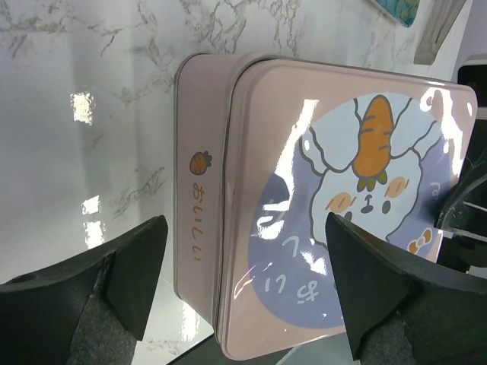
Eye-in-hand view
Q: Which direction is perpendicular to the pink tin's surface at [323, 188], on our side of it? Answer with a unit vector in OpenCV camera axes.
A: [0.45, 0.30, -0.84]
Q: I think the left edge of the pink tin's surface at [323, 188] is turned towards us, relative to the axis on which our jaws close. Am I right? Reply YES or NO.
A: YES
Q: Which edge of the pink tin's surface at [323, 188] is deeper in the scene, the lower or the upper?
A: the lower edge
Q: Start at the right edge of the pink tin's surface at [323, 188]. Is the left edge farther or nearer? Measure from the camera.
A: nearer
